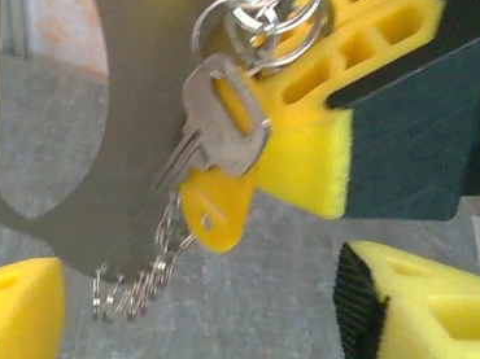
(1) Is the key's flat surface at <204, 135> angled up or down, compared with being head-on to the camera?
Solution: down
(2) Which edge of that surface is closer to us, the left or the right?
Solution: the right edge
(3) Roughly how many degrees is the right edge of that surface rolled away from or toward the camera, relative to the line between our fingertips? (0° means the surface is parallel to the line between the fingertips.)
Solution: toward the camera by 54 degrees
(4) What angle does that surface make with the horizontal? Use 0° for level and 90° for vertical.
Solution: 89 degrees
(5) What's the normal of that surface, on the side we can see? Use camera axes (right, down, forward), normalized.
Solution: [-0.77, 0.34, -0.54]
